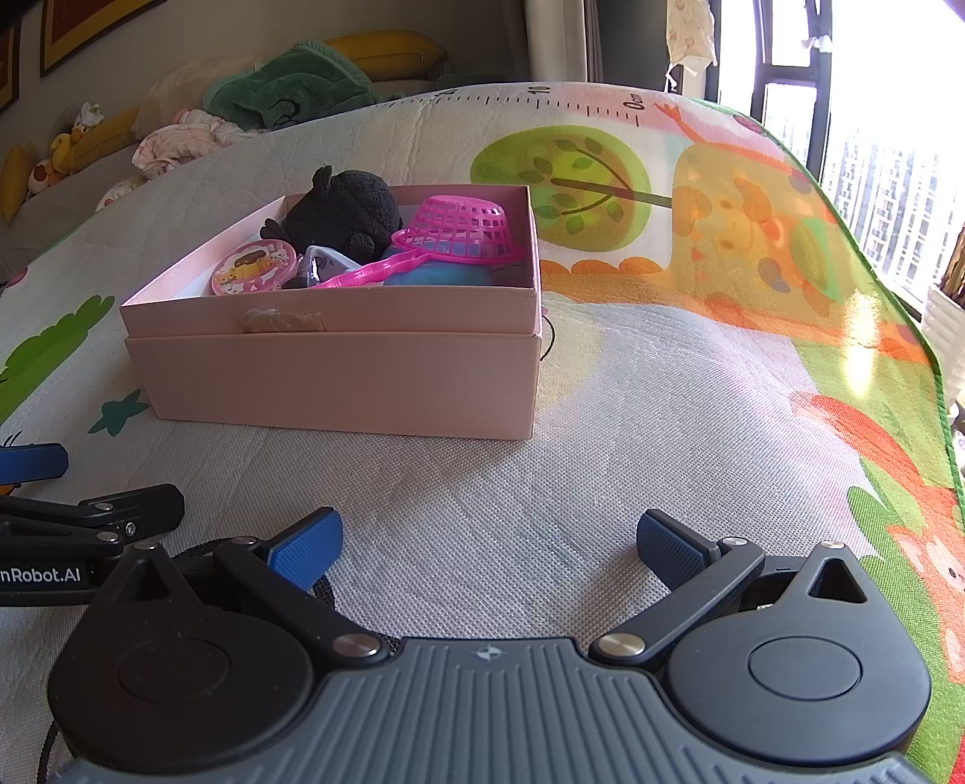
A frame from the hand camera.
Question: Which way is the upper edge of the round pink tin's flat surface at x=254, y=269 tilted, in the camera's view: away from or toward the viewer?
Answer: away

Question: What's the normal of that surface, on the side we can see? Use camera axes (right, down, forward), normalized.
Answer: [0.06, -0.56, -0.82]

